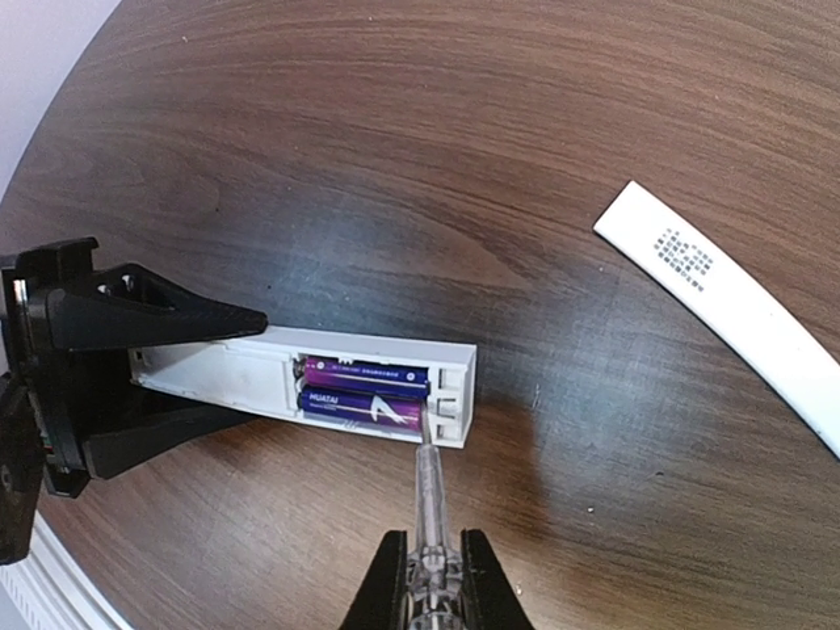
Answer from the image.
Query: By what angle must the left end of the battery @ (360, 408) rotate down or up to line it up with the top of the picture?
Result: Turn it down by 9°
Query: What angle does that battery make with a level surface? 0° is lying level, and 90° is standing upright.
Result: 5°
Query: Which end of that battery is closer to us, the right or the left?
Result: Right
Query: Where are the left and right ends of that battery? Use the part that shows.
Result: (298, 398) and (422, 417)
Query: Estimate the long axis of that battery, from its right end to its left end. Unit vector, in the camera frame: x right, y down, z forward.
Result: [-0.97, -0.09, 0.22]
